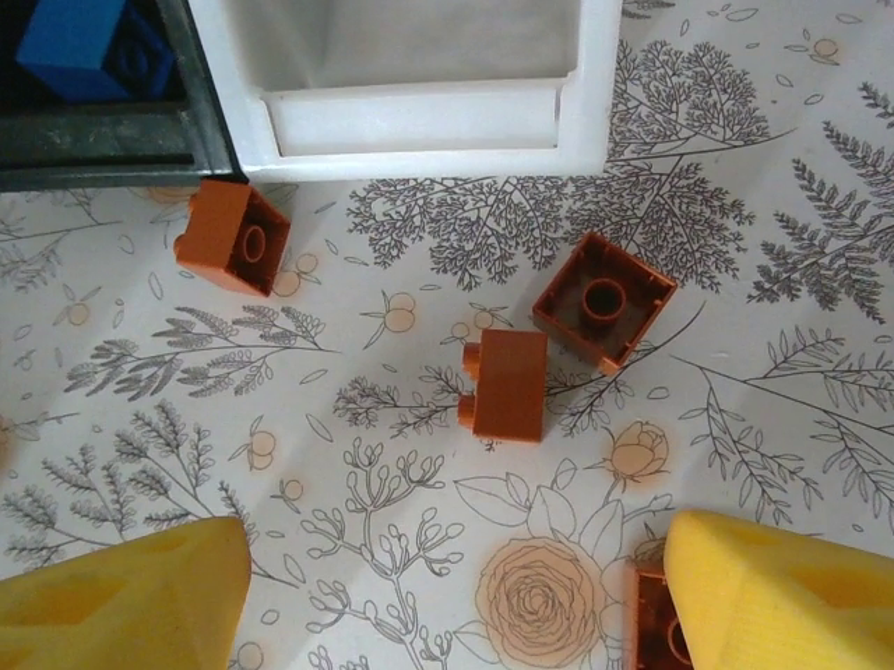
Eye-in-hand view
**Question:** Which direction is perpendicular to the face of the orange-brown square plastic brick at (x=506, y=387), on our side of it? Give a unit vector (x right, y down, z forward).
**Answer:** (-0.16, -0.22, -0.96)

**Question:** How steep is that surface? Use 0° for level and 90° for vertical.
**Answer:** 0°

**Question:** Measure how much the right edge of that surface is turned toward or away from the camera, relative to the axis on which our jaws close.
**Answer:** 9° toward

